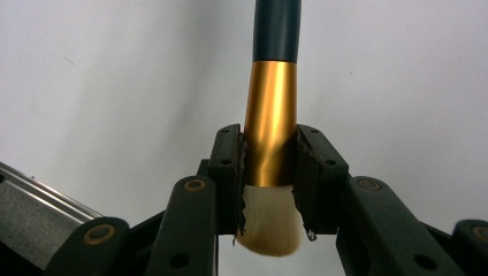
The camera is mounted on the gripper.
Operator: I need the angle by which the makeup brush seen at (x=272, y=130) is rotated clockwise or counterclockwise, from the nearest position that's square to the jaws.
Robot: Clockwise by 3°.
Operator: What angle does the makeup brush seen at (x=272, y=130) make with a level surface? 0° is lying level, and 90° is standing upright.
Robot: 13°.
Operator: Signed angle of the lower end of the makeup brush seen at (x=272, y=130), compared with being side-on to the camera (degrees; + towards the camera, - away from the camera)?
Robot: 2
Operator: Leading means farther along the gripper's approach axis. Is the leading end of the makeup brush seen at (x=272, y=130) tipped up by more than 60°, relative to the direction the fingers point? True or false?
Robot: True.
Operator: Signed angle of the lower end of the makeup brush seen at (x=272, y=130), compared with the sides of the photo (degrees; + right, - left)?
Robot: -3
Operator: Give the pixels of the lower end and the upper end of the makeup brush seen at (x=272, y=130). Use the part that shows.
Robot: (x=265, y=255) and (x=278, y=0)
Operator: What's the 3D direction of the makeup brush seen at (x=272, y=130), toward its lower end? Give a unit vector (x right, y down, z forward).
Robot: [-0.05, 1.00, 0.01]
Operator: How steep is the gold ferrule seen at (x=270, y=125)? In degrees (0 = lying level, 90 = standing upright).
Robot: 14°.
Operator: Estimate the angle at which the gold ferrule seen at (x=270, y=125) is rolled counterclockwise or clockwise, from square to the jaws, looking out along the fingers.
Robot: Clockwise by 4°.
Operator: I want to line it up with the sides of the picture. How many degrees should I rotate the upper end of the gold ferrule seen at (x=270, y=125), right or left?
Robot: Turn it left by 4°.
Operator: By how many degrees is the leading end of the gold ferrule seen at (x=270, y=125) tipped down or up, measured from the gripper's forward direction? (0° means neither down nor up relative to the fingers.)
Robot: Up by 72°.
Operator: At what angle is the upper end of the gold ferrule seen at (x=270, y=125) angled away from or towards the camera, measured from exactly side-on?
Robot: Away from the camera by 4°.
